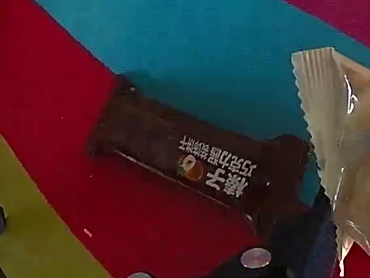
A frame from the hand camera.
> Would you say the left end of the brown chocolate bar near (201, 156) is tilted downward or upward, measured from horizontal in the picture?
Upward.
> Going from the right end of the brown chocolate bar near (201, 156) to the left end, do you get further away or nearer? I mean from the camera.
Further away.
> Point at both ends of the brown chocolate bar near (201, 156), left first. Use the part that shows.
(102, 107) and (305, 199)
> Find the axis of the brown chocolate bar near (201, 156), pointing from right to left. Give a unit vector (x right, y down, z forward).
x=-0.77, y=-0.32, z=0.55
